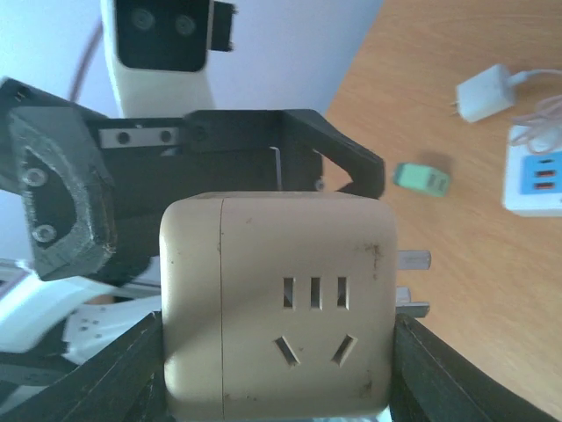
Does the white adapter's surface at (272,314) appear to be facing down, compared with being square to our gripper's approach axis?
No.

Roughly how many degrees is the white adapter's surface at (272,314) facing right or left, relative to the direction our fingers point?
3 degrees right.

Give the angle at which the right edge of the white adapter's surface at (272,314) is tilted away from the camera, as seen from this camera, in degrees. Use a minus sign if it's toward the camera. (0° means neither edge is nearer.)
1

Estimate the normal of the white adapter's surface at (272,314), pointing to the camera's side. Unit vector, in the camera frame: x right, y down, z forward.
[0.05, -0.02, -1.00]

